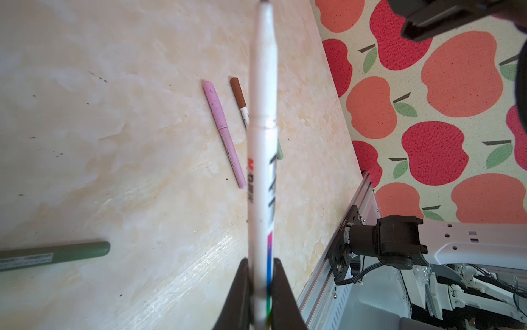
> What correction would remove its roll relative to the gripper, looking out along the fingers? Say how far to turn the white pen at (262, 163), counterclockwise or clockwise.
Turn it 1 degree counterclockwise.
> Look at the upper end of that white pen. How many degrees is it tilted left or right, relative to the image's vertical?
1 degree right.
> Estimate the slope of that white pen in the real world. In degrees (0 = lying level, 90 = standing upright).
22 degrees.
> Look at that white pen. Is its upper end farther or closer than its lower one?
Closer.
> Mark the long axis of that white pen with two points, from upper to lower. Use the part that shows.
(265, 0) and (258, 329)
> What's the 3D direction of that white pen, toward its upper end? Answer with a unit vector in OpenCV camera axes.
[0.02, -0.96, -0.28]
